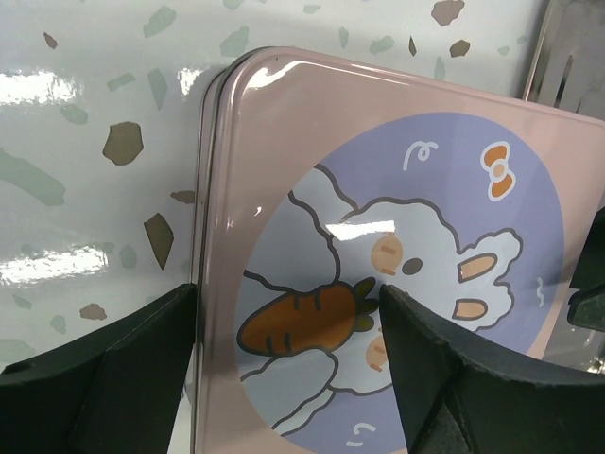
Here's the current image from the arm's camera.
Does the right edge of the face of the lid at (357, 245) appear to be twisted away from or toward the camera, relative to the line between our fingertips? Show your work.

Normal (right, down, forward): (0.34, 0.29, -0.89)
Line between the fingertips: (1.00, 0.00, 0.00)
Result: Away

